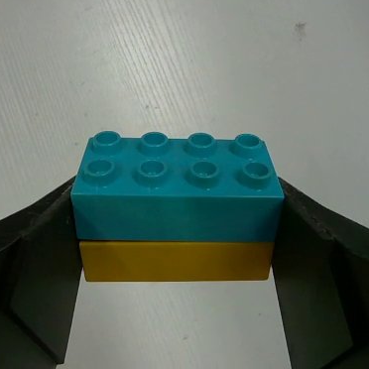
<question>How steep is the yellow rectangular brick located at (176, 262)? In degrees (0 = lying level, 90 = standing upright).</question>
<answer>13°</answer>
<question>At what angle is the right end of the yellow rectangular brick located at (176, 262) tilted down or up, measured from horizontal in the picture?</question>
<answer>0°</answer>
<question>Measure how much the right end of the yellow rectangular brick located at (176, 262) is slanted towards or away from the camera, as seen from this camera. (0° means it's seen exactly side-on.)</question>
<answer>Away by 1°</answer>
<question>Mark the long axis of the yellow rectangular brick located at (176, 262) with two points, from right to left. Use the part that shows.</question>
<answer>(274, 262) and (78, 262)</answer>
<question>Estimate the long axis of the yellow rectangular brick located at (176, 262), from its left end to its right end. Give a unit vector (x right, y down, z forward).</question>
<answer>(1.00, 0.00, 0.04)</answer>
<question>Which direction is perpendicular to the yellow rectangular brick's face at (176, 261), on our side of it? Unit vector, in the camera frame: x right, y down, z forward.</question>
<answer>(0.03, 0.64, -0.77)</answer>
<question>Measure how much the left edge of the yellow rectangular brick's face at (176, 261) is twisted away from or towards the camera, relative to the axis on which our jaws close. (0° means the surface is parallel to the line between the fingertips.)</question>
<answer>Towards by 2°</answer>
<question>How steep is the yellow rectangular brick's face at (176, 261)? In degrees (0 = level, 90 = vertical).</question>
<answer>43°</answer>
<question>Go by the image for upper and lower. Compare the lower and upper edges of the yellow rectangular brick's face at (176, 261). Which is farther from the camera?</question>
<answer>Lower</answer>
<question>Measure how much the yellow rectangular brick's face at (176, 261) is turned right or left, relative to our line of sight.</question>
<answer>Right by 1°</answer>
